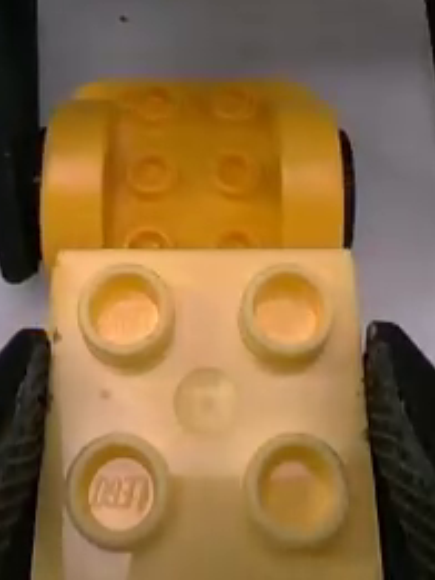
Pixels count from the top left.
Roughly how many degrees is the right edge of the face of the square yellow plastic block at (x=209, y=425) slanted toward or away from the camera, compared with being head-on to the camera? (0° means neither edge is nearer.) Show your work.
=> Normal (right, down, forward): (-0.01, -0.24, -0.97)
Result: Toward the camera by 1 deg.
